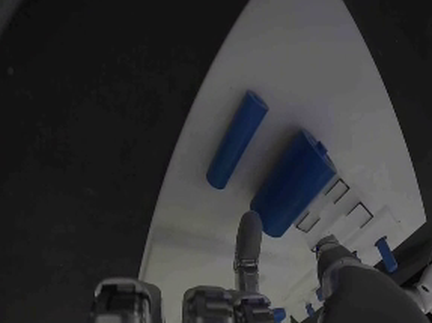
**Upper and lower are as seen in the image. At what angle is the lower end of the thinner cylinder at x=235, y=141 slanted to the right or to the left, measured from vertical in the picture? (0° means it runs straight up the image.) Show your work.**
Ends: lower x=212, y=186; upper x=260, y=98
Result: Left by 29°.

